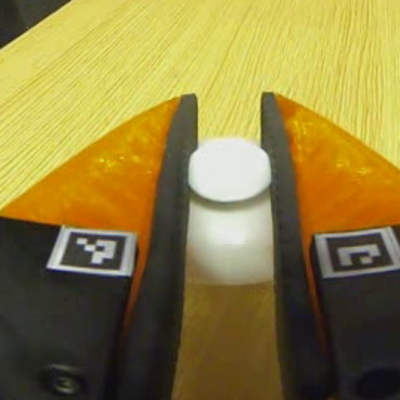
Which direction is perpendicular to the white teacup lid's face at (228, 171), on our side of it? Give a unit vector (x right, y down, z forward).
x=-0.05, y=-0.61, z=-0.79
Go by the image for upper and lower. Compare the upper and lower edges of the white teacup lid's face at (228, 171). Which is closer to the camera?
lower
